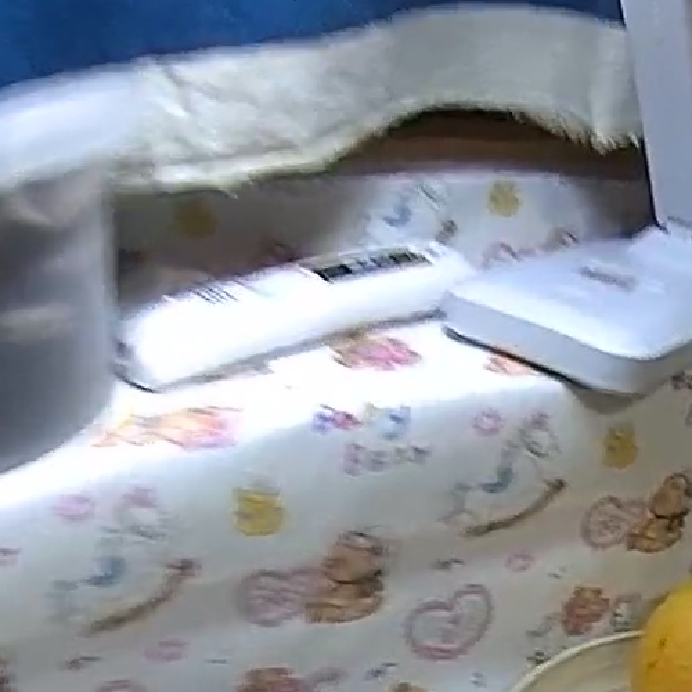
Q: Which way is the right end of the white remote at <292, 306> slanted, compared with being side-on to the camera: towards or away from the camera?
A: Away from the camera
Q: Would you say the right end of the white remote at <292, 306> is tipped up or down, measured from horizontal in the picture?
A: Up
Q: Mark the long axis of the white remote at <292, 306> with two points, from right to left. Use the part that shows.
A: <472, 267> and <116, 360>
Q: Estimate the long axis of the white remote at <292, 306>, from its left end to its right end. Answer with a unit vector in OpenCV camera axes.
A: (0.87, -0.22, 0.44)
